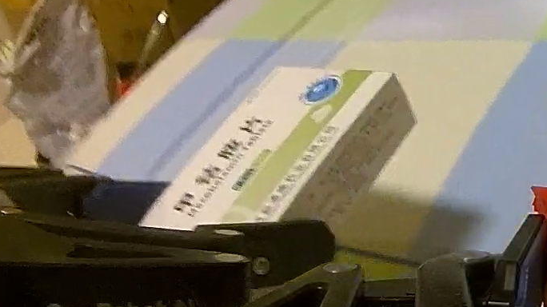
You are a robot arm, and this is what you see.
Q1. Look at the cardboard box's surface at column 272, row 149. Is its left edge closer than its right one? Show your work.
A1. Normal (right, down, forward): (-0.46, -0.72, -0.52)
Result: No.

